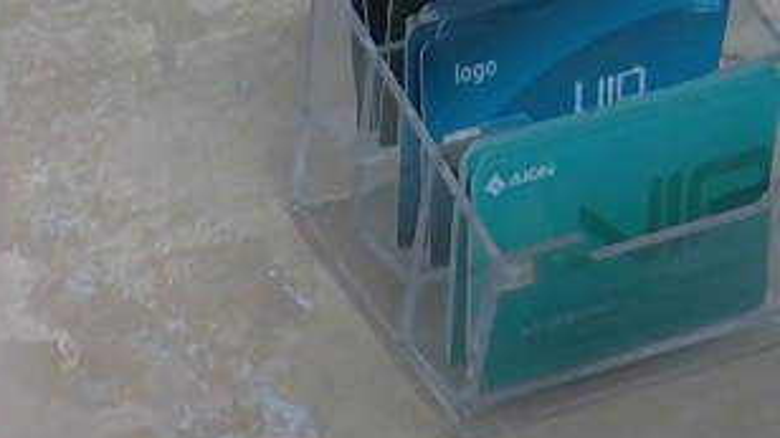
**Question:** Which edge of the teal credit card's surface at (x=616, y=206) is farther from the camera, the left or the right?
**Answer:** the right edge

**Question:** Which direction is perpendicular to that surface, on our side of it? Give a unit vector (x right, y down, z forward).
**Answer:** [0.57, 0.01, -0.82]

